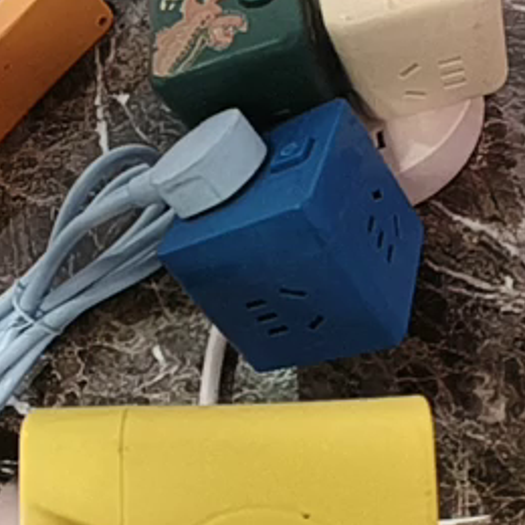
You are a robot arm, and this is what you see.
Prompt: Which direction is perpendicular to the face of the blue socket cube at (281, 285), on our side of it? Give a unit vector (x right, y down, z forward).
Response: x=-0.26, y=0.65, z=-0.72

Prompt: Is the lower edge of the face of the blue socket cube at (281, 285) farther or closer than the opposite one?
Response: Farther

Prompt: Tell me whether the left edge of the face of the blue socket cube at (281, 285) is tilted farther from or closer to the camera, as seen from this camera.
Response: Farther

